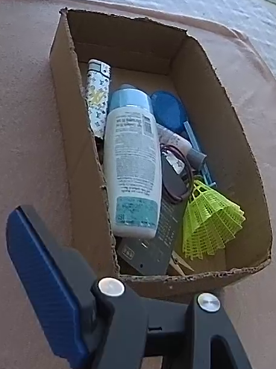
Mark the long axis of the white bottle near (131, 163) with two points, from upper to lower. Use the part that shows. (123, 85) and (131, 241)
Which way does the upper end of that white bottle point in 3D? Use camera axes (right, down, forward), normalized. (-0.06, -0.78, 0.62)
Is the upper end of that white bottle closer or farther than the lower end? farther
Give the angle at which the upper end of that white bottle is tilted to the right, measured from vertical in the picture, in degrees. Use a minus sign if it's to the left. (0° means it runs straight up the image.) -3
